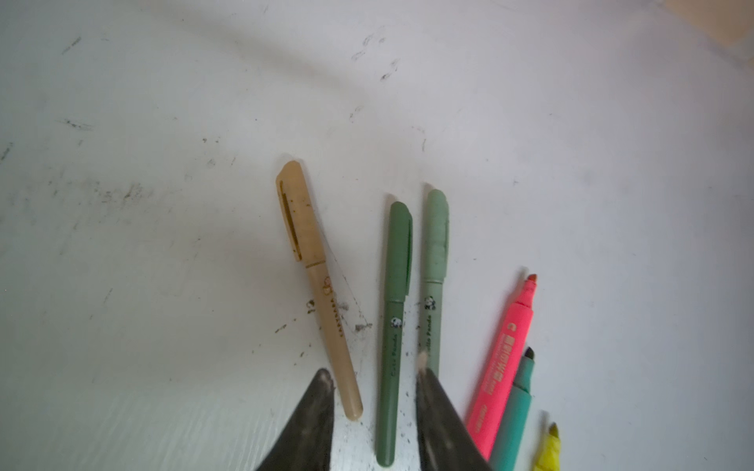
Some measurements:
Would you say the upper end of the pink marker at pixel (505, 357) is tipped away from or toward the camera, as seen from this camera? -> away from the camera
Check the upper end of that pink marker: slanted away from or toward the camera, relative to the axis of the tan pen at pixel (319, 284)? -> away from the camera
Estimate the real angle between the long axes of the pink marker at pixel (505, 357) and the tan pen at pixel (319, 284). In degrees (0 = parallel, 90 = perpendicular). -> 50°
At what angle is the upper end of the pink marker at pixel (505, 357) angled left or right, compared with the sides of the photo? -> right by 18°
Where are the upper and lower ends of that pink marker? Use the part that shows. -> (532, 274) and (474, 451)
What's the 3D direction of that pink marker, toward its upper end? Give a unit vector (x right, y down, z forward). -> [0.49, -0.81, 0.32]
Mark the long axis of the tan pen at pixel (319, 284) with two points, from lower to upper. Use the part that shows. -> (357, 419) and (285, 162)
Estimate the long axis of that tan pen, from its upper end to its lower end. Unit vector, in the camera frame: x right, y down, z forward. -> [0.32, 0.94, -0.11]
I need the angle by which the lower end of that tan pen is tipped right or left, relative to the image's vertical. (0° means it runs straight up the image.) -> right by 16°
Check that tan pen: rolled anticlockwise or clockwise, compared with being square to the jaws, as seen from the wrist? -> anticlockwise
